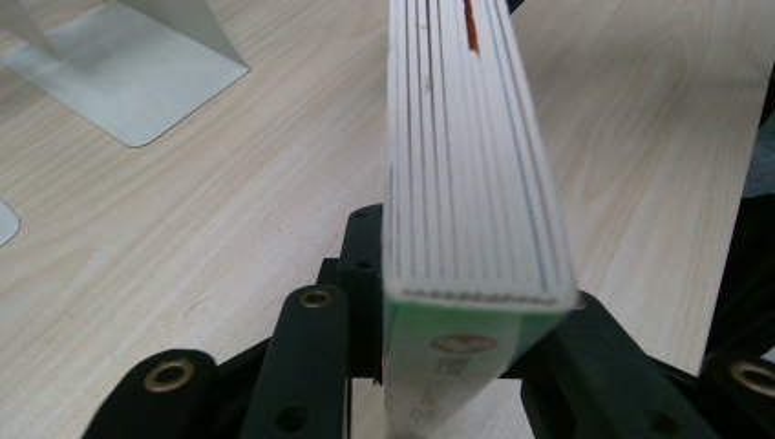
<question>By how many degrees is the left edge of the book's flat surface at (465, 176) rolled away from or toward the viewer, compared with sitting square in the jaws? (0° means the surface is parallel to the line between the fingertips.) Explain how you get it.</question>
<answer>Normal (right, down, forward): [0.03, -0.46, -0.89]
Line between the fingertips: [1.00, 0.00, 0.00]
Result: toward by 2°</answer>
